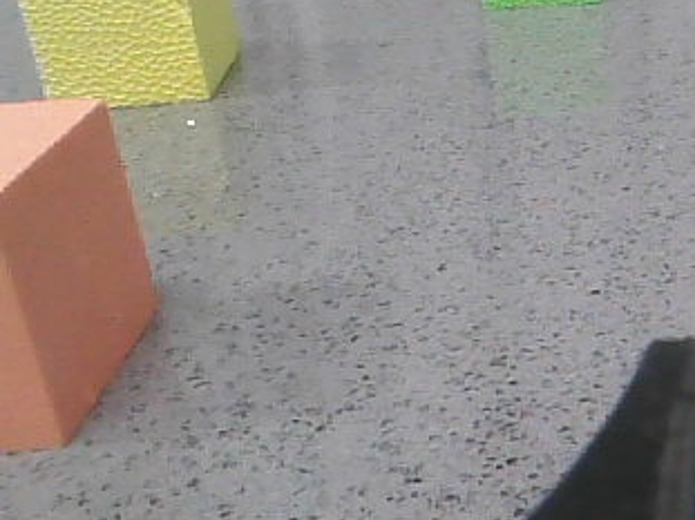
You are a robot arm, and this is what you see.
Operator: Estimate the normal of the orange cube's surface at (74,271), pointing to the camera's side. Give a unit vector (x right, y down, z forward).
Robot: (0.97, -0.05, -0.25)
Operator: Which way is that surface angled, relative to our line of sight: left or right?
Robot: Right.
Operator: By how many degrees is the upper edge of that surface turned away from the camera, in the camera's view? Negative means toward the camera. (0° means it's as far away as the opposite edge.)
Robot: 5
